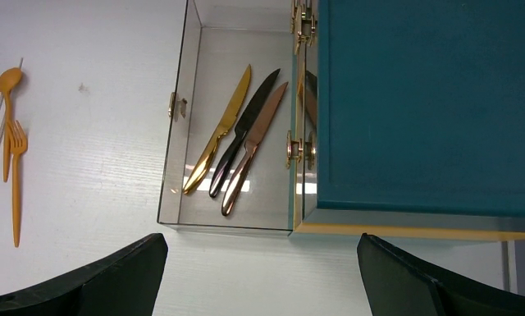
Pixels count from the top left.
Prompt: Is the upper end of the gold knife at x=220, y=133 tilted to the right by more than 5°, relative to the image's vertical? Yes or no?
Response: yes

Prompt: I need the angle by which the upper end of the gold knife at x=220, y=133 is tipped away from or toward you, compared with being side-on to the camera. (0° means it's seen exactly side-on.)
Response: 19° away

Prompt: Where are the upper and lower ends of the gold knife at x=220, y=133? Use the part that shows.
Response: x=254, y=68 and x=187, y=195

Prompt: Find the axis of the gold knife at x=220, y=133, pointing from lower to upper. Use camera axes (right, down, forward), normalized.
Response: [0.42, -0.86, 0.30]

